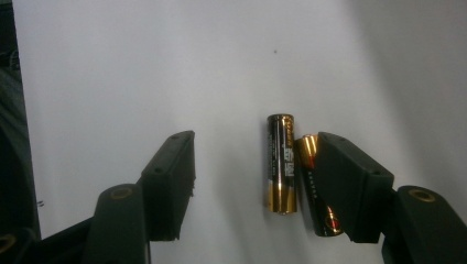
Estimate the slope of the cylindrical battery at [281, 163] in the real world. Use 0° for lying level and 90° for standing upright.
2 degrees
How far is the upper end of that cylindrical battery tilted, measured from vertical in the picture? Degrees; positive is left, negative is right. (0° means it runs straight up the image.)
1
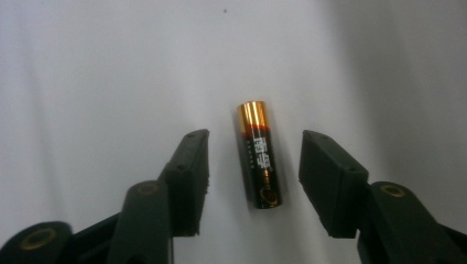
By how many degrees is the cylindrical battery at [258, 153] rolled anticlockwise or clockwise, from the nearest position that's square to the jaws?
anticlockwise by 7 degrees
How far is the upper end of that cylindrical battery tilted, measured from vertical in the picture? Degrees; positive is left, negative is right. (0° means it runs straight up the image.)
7
